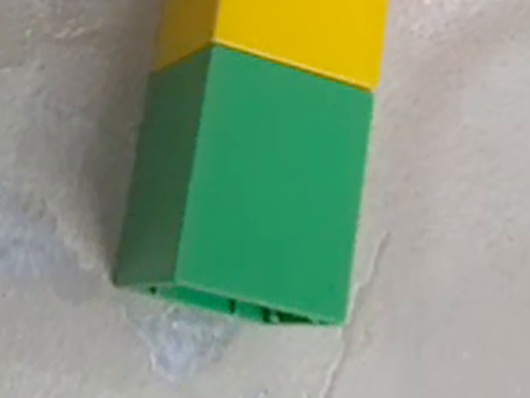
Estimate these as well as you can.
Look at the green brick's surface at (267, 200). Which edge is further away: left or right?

right

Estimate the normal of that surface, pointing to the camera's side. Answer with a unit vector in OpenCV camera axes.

x=0.36, y=-0.09, z=-0.93

